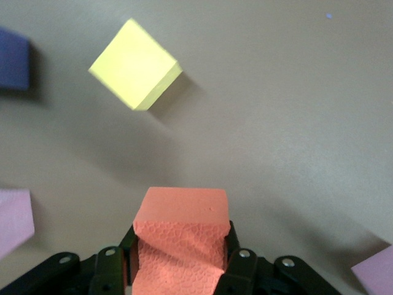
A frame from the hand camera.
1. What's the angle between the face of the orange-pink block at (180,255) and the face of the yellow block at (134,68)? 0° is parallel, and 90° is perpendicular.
2 degrees.
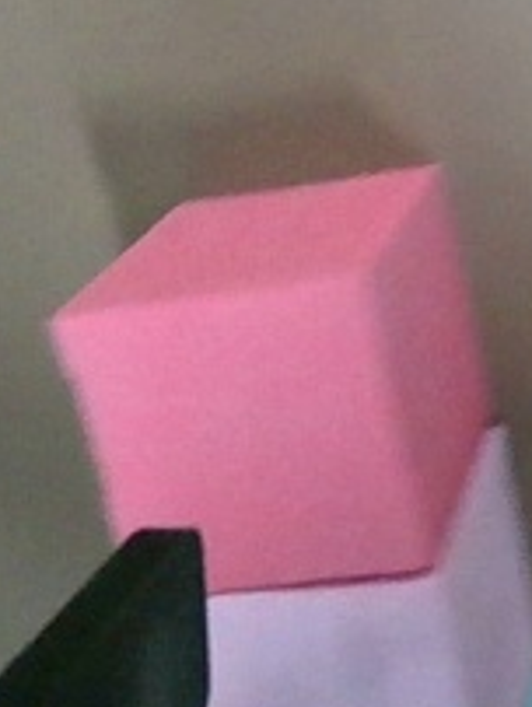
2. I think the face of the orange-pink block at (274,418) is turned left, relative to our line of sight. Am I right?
Yes.
